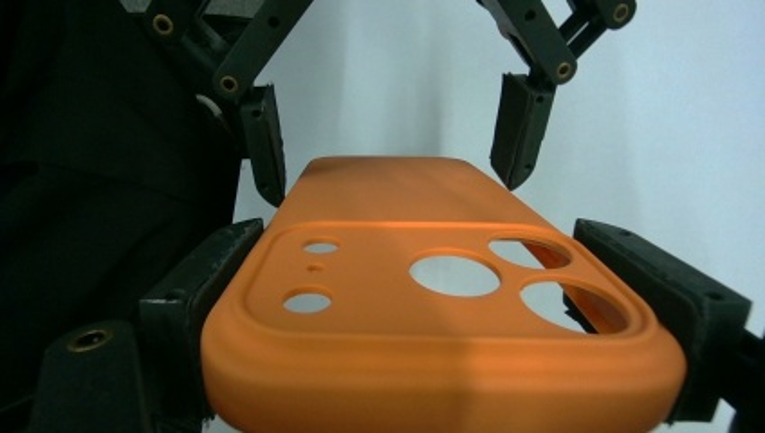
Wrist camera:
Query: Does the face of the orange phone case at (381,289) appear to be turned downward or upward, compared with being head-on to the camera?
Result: Up
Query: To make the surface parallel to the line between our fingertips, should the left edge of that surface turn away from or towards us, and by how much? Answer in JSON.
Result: {"turn": "away", "degrees": 2}
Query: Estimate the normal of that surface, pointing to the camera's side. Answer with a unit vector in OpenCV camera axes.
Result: x=0.04, y=-0.90, z=-0.44
